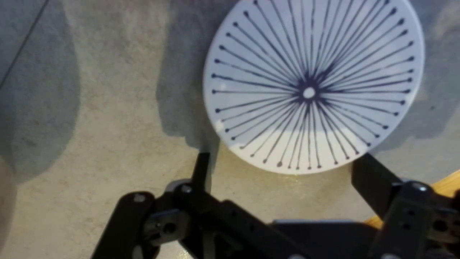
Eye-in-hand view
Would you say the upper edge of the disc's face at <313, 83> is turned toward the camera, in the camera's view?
Yes.
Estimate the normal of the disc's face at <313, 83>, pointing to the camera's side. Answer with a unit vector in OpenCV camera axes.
[-0.03, 0.49, -0.87]
